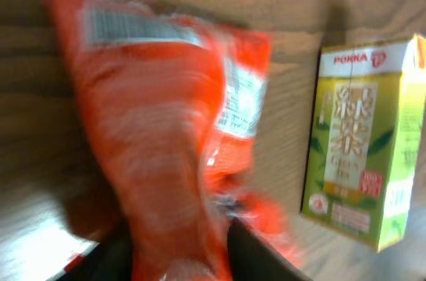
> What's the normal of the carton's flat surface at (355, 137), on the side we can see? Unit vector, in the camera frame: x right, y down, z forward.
x=-0.82, y=0.02, z=-0.58
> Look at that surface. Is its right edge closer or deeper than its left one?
closer
